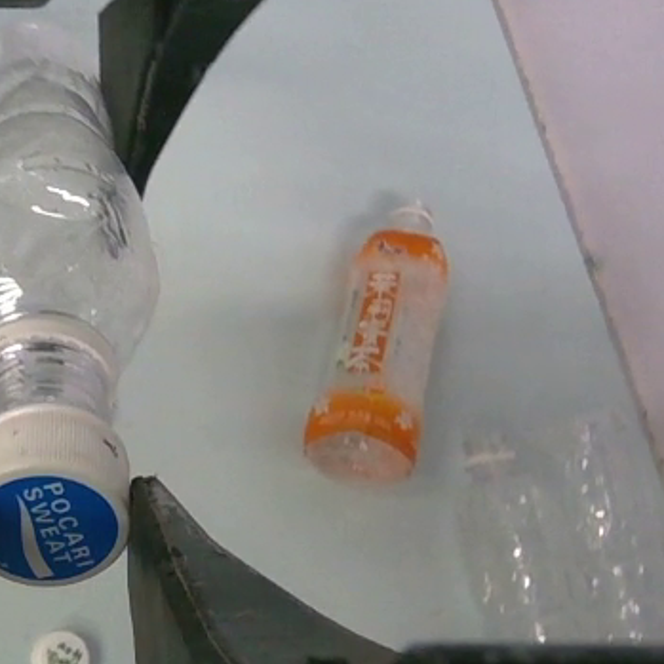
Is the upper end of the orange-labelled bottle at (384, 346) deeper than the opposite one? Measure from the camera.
Yep

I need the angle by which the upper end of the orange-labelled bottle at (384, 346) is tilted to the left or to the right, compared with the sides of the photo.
Right by 12°

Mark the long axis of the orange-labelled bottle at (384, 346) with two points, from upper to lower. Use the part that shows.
(415, 203) and (355, 483)

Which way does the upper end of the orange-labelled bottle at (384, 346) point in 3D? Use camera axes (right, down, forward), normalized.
(0.18, -0.79, 0.58)

